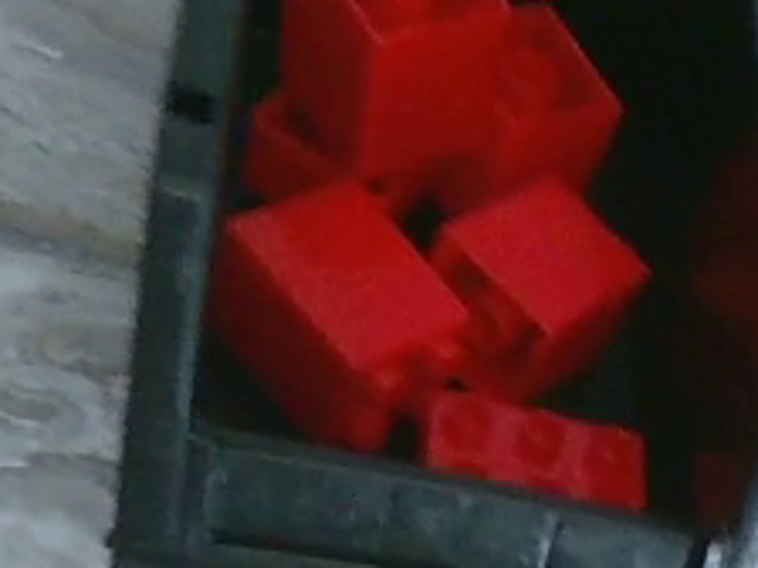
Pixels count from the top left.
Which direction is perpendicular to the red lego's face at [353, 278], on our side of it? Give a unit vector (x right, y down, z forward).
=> x=0.25, y=-0.62, z=-0.75
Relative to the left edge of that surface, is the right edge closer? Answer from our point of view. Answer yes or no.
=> no
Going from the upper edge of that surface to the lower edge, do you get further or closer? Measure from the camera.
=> closer
